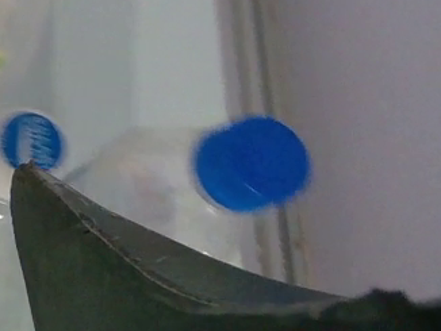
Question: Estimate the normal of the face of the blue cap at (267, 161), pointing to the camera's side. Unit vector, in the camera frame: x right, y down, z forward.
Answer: [0.45, -0.24, -0.86]

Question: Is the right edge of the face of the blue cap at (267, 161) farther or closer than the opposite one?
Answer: Farther

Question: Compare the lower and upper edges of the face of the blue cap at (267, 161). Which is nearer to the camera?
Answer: Lower

